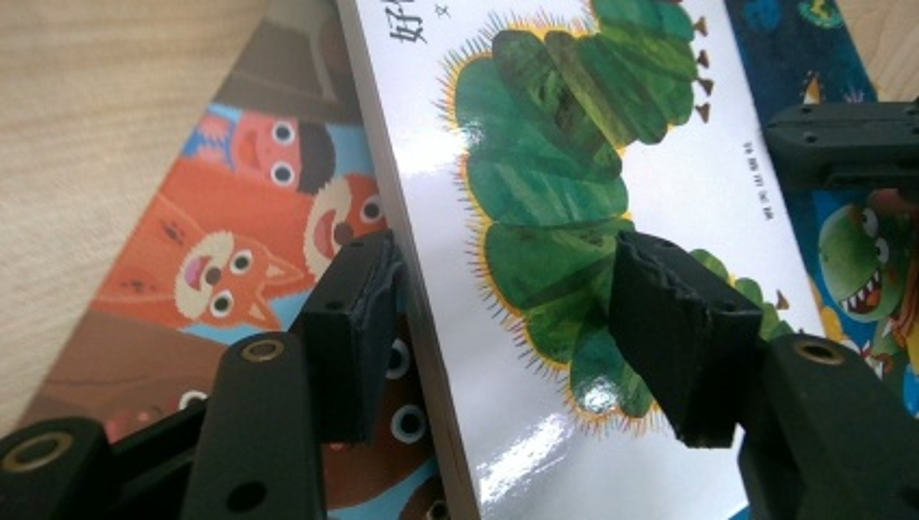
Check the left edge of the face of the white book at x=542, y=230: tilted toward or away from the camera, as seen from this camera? Toward.
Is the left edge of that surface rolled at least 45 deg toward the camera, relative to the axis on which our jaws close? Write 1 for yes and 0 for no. 0
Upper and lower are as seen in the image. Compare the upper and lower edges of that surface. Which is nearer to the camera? Lower.
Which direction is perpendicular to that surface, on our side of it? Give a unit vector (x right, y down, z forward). (0.42, -0.18, -0.89)
